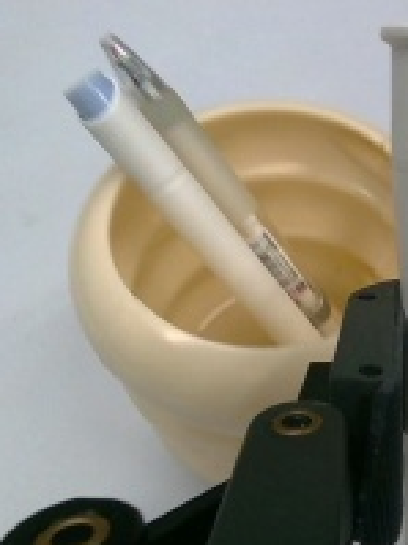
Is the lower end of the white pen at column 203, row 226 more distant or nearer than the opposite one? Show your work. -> Ends: lower column 306, row 348; upper column 81, row 80
Axis, upper to lower (right, down, forward): [0.61, 0.73, 0.31]
Result: More distant
